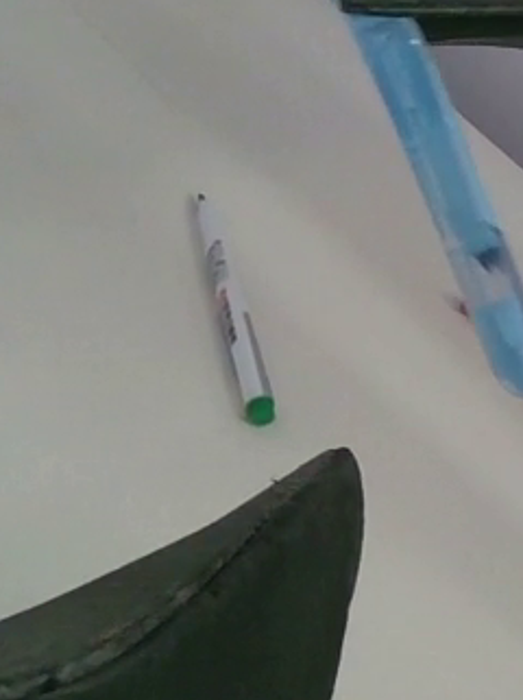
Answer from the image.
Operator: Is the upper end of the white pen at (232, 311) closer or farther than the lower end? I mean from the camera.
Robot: Farther
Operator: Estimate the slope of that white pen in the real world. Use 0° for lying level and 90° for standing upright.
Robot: 1°
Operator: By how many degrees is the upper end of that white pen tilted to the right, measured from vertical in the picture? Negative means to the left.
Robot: -16
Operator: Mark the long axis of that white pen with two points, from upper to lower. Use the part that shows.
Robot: (200, 195) and (264, 424)
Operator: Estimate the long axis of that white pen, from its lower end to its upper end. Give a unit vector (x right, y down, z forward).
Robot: [-0.20, -0.71, 0.68]
